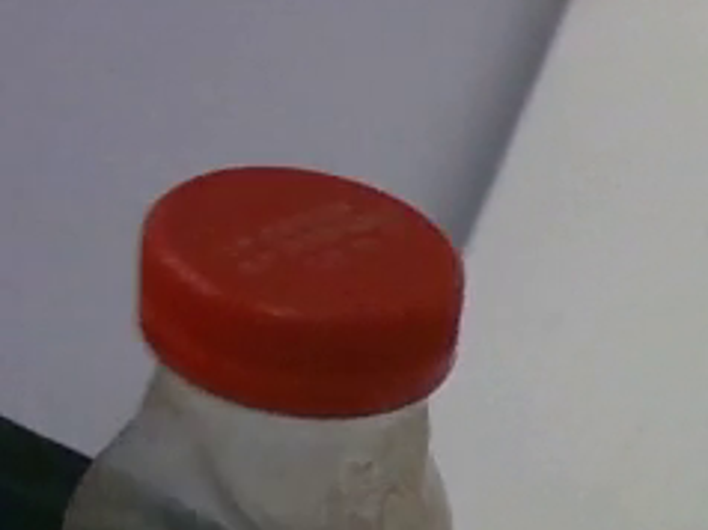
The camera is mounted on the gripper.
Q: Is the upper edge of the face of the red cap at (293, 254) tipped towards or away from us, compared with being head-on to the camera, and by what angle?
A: 48° away from us
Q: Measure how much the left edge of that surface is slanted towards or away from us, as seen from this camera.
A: 3° towards us
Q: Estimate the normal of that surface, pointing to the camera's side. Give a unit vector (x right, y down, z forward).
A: (0.05, -0.73, -0.68)
